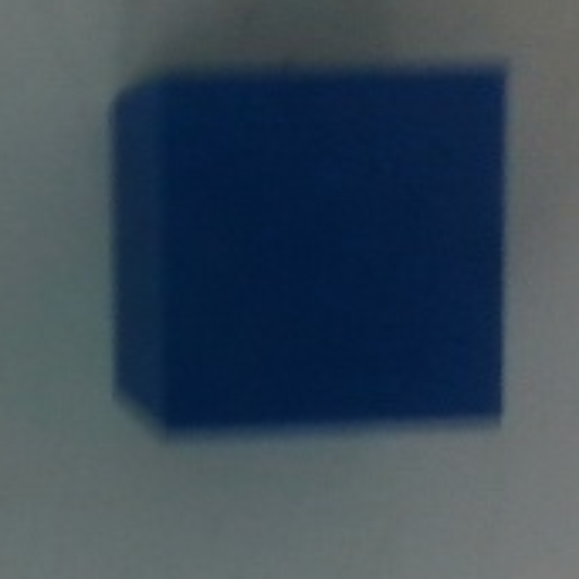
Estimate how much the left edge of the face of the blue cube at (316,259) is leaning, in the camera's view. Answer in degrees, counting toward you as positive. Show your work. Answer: Normal (right, down, forward): x=0.21, y=0.03, z=-0.98
Result: 13
